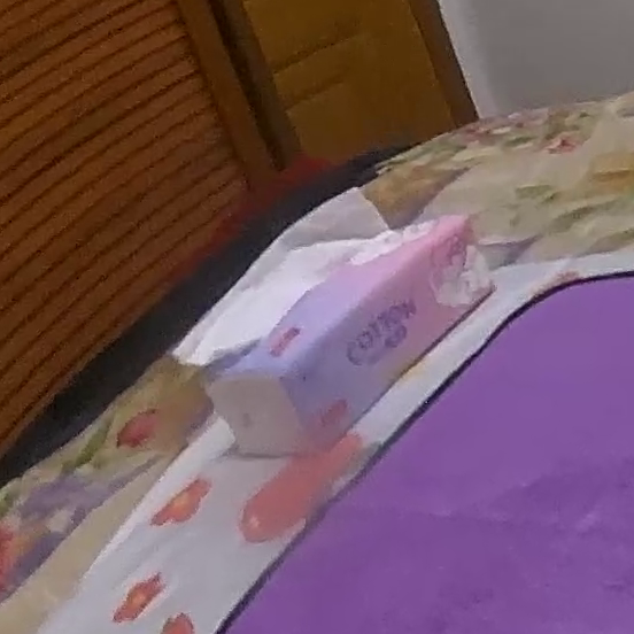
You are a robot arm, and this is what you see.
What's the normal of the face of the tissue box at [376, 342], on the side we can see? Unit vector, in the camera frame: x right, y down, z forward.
(0.58, -0.05, -0.82)
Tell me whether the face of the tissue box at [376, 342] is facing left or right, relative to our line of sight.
right
